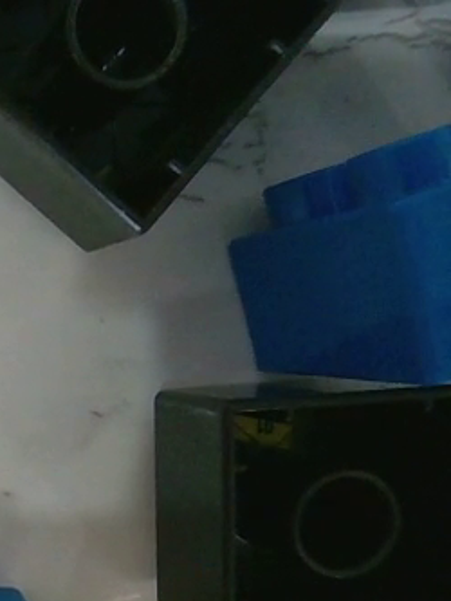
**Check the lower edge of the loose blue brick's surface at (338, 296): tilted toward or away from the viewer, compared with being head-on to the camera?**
Away

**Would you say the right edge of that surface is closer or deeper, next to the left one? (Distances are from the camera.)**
Closer

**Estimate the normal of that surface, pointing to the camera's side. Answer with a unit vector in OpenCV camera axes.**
[-0.85, 0.24, -0.47]

